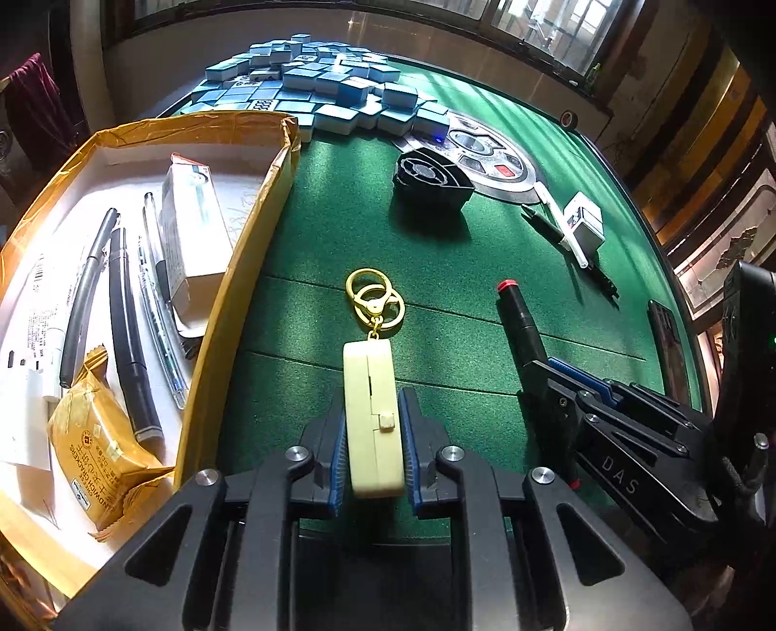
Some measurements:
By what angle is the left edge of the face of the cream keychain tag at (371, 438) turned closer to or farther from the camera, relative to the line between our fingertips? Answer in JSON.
{"direction": "farther", "degrees": 3}
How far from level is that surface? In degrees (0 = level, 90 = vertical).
13 deg
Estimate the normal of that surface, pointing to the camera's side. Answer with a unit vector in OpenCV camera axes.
x=0.01, y=-0.44, z=-0.90
